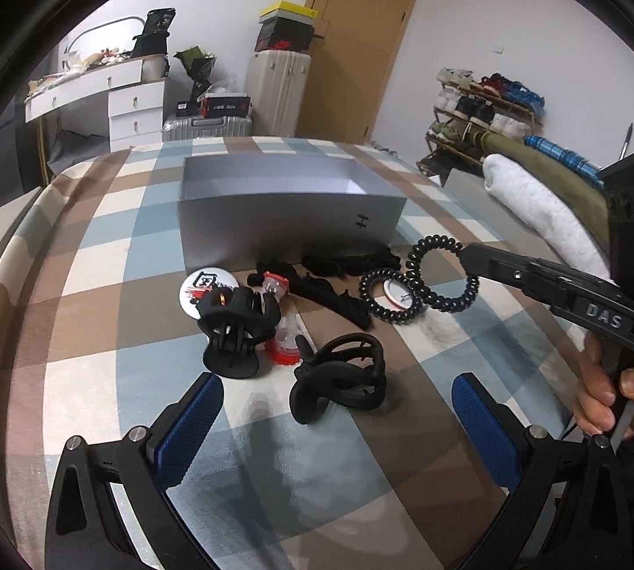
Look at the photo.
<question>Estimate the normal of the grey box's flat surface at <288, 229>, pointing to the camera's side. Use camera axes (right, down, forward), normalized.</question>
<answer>x=0.38, y=0.67, z=-0.64</answer>
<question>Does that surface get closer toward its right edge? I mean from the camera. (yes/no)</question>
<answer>no</answer>
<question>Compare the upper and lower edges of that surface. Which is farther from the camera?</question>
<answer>lower</answer>
